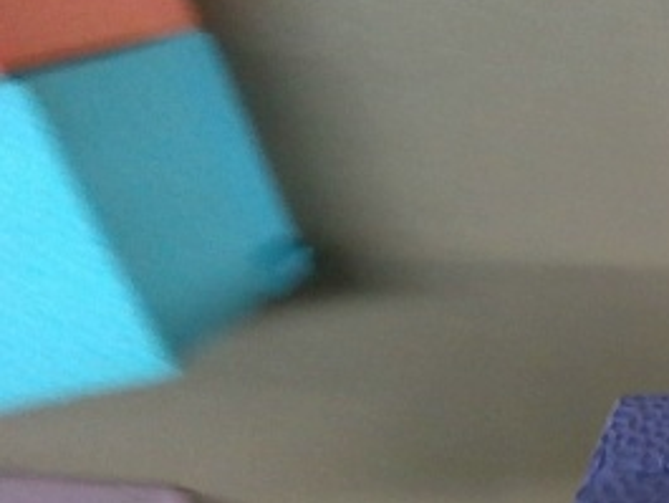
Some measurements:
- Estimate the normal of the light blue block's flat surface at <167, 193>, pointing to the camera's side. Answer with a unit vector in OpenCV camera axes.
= (0.87, -0.19, -0.46)
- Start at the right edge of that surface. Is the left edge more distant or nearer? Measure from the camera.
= Nearer
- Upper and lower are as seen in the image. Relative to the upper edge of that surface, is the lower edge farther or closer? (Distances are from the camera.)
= Closer
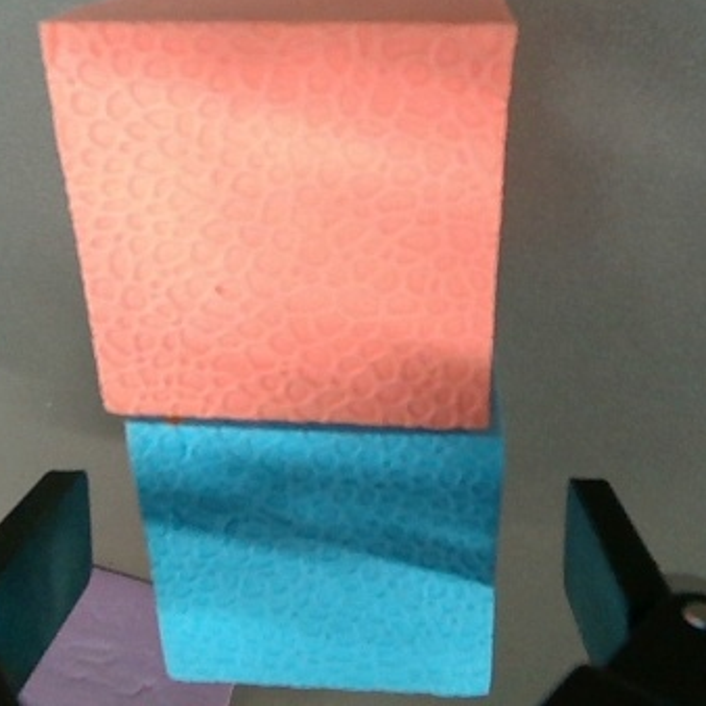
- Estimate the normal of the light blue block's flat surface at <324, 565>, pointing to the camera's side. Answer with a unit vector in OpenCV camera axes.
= (-0.09, 0.53, -0.84)
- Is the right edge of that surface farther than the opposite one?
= No
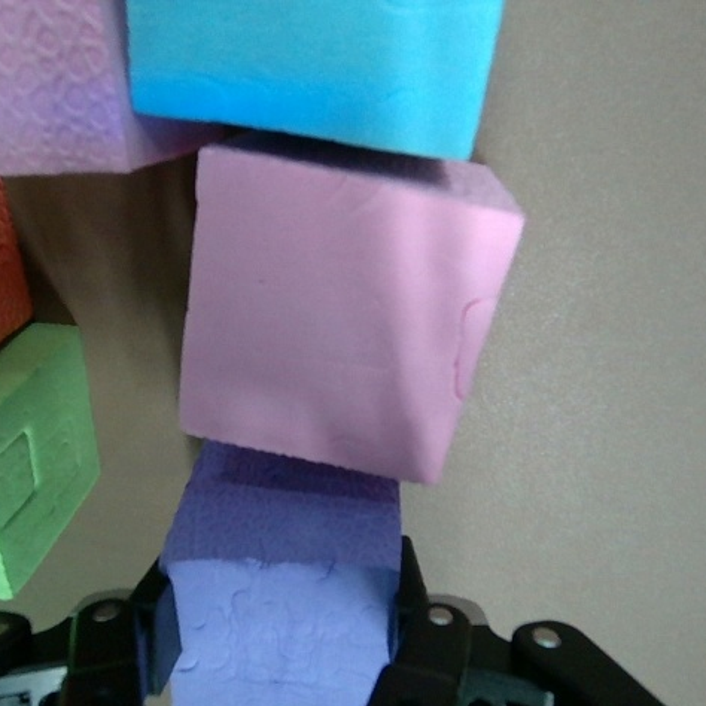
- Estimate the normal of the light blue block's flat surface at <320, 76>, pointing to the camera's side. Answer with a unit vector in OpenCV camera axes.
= (-0.10, 0.44, -0.89)
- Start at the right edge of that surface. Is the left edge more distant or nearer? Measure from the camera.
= More distant
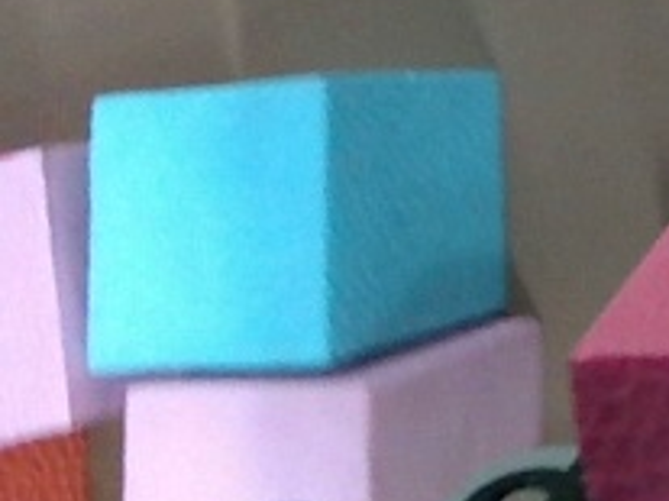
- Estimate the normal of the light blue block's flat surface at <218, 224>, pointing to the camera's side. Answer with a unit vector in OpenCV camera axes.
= (-0.63, 0.05, -0.78)
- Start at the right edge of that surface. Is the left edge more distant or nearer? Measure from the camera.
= More distant
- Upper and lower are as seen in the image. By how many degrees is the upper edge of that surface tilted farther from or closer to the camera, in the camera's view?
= Closer to the camera by 2 deg
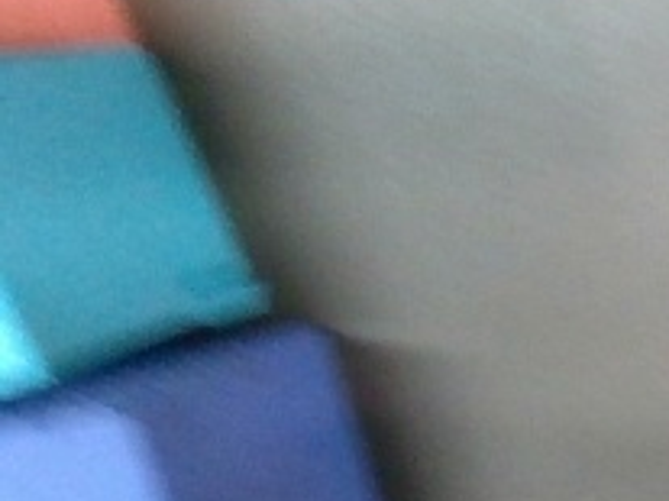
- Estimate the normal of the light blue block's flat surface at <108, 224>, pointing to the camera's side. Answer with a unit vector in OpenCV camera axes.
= (0.77, -0.26, -0.59)
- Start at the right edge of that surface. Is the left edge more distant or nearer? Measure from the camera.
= Nearer
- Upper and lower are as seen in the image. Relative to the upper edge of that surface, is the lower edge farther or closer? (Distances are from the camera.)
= Closer
